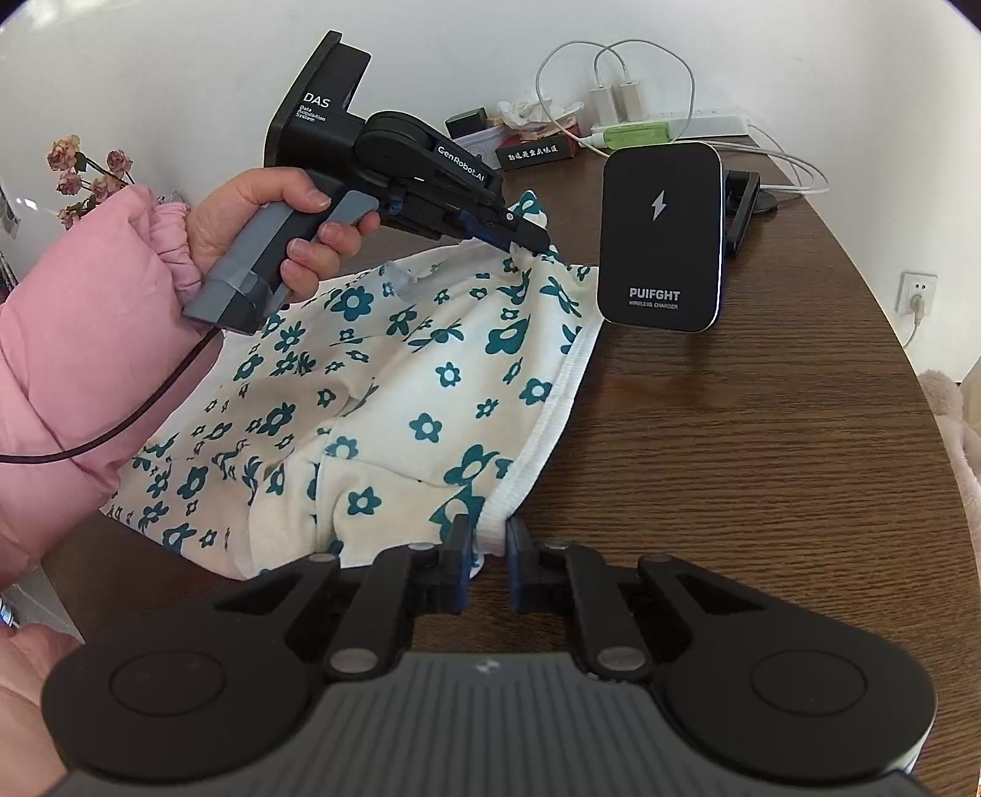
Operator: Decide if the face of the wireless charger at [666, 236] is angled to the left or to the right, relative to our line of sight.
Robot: left
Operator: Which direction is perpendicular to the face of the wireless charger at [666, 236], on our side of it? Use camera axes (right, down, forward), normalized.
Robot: [-0.67, 0.14, -0.73]
